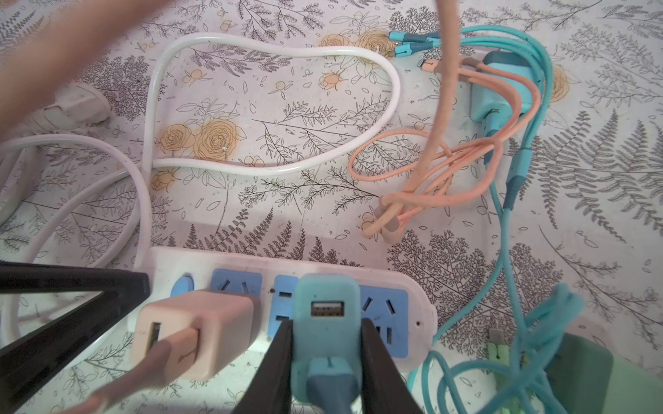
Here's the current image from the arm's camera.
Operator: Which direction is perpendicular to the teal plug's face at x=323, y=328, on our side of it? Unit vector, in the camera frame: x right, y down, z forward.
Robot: [0.02, -0.23, -0.97]
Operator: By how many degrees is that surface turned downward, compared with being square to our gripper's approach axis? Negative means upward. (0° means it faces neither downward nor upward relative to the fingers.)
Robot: -41
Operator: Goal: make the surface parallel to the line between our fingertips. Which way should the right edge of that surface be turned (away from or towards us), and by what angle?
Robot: 0°
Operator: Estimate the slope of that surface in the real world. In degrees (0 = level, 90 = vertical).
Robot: 5°
